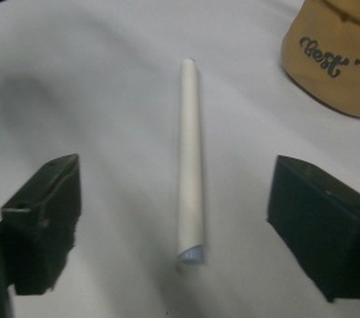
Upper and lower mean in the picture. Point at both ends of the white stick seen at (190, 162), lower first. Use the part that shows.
(192, 267) and (189, 58)
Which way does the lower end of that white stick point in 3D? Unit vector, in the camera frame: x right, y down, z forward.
[-0.01, 0.82, -0.58]
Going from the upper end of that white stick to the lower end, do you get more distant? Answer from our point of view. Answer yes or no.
no
